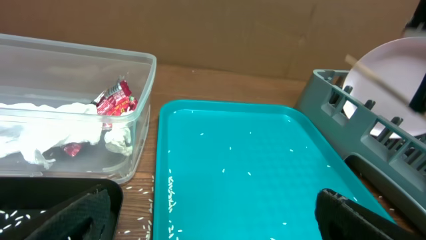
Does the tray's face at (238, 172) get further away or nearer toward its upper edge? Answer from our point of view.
Further away

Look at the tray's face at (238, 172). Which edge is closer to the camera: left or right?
The left edge

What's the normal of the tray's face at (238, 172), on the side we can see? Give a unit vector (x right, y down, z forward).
x=0.16, y=-0.80, z=-0.58

